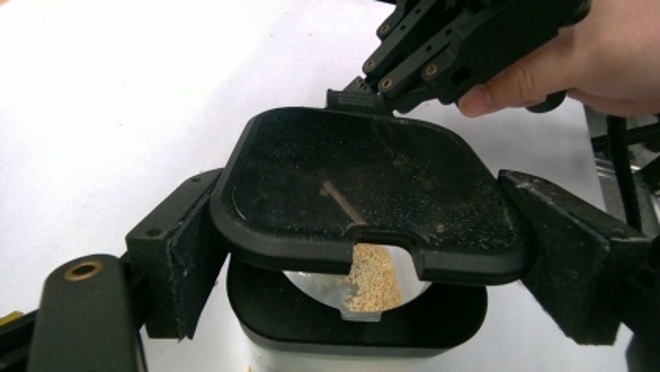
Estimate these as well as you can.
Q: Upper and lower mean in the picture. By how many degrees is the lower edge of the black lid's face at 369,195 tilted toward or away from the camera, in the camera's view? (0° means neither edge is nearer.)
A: 46 degrees toward the camera
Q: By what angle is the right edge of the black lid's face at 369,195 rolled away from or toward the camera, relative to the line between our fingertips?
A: 6 degrees away from the camera
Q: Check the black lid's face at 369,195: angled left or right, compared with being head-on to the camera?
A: right
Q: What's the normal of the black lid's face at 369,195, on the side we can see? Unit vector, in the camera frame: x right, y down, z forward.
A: (0.11, -0.73, -0.68)
